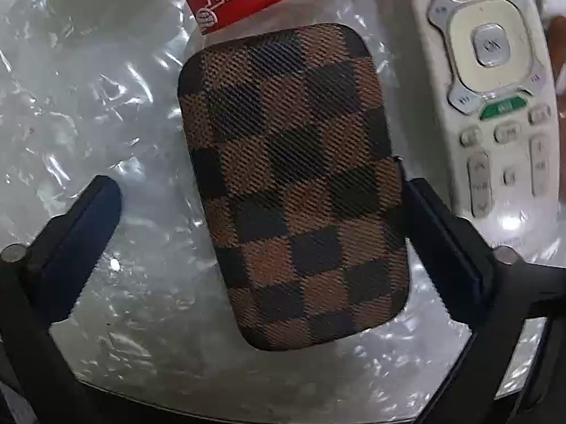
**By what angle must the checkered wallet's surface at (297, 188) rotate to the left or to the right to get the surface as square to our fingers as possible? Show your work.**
Normal (right, down, forward): [0.06, 0.28, -0.96]
Fingers: [-0.05, -0.59, 0.81]
Result: 0°.

